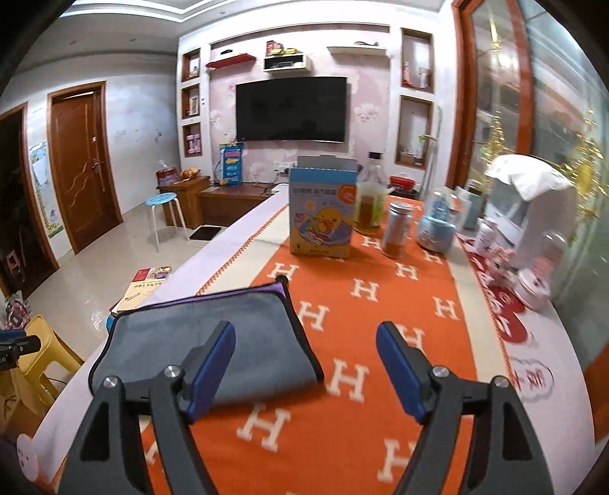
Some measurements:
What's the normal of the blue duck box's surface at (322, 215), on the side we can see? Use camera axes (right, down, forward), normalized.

x=-0.13, y=0.48, z=-0.87

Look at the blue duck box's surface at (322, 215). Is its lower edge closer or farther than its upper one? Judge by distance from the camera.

Farther

